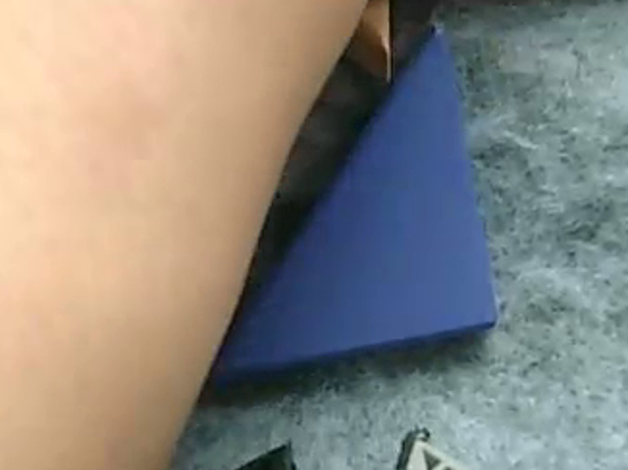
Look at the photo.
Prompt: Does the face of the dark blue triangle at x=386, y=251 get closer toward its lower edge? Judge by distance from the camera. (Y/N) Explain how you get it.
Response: Normal (right, down, forward): (-0.07, -0.31, -0.95)
Result: Y

